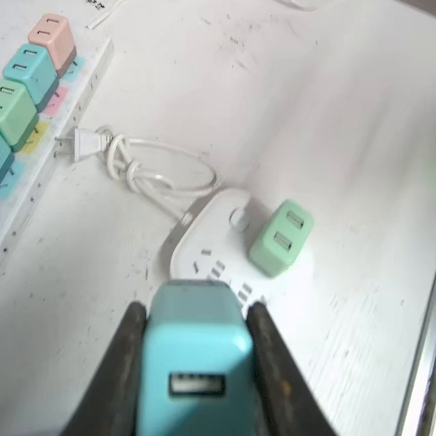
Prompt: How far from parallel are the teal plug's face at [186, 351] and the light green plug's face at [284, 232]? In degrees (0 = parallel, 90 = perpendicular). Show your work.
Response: Normal (right, down, forward): (0.08, 0.06, -0.99)
Other normal: (0.11, -0.34, -0.93)
Result: 23 deg

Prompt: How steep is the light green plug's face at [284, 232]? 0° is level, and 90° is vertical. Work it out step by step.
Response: Normal (right, down, forward): (0.11, -0.34, -0.93)
Up: (0.12, -0.35, -0.93)
Result: 1 deg

